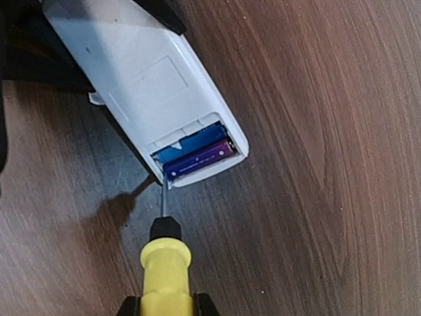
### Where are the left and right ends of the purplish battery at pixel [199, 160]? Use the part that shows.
[165, 174] and [233, 145]

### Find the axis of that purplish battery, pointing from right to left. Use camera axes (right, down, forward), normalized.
[-0.87, 0.37, 0.34]

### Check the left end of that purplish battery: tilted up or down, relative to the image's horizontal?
Down

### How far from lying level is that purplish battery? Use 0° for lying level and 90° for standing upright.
40°

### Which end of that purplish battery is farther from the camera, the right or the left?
The left end

